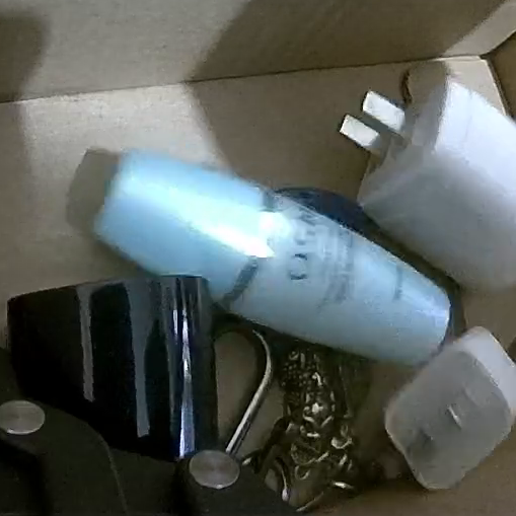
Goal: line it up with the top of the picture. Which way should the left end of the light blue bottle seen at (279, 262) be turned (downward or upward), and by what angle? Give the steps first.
Ends: left (109, 183); right (442, 341)
Result: turn it 25 deg downward
